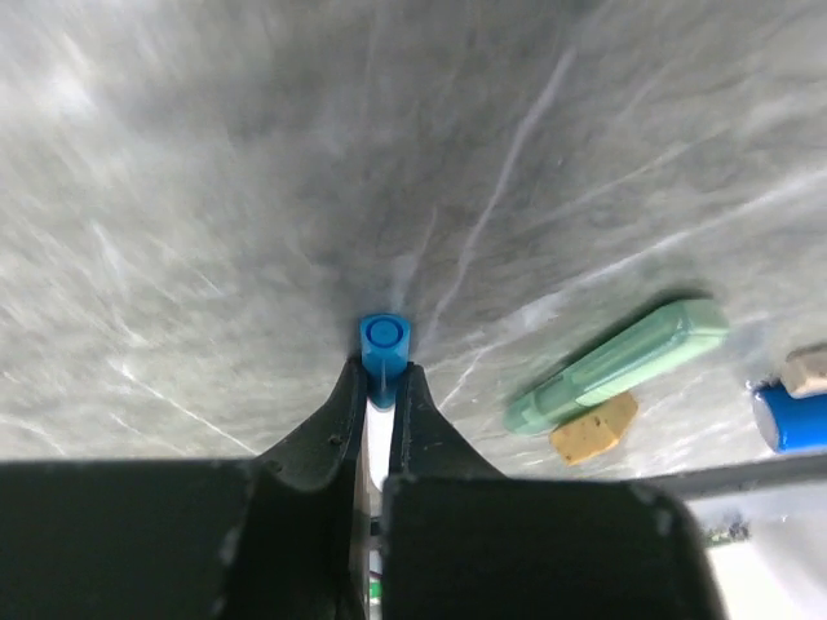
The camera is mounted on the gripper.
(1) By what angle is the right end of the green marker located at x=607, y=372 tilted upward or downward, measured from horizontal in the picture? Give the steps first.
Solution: Ends: right x=719, y=307; left x=507, y=430
Result: Up by 30 degrees
